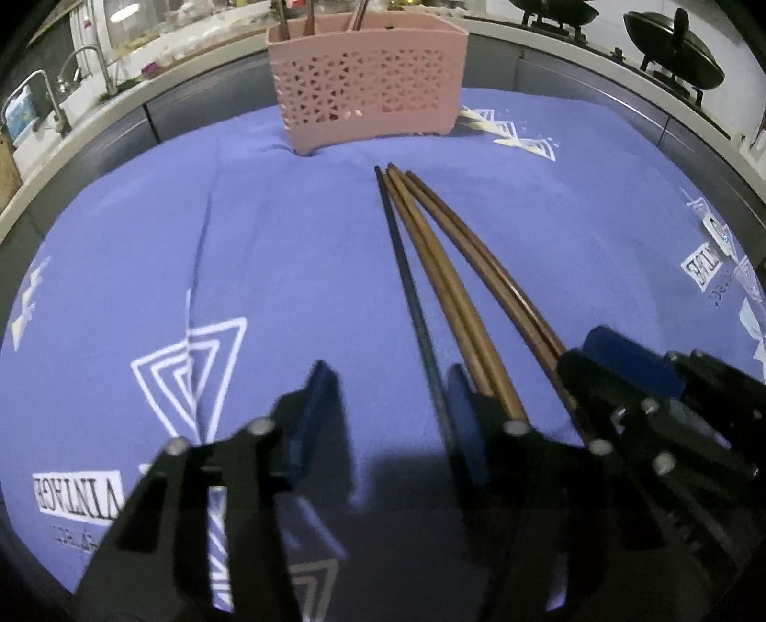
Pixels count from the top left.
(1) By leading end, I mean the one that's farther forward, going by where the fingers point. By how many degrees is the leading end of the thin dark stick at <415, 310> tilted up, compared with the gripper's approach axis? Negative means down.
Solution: 44
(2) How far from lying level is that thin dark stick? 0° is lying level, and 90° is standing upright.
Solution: 0 degrees
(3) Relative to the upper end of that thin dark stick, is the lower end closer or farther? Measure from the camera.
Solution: closer
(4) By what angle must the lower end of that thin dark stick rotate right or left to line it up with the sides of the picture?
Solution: turn it 15 degrees left
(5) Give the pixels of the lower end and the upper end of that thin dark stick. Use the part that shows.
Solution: <451, 454> and <375, 166>
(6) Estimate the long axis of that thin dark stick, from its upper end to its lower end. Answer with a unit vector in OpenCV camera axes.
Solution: (0.17, 0.86, -0.49)
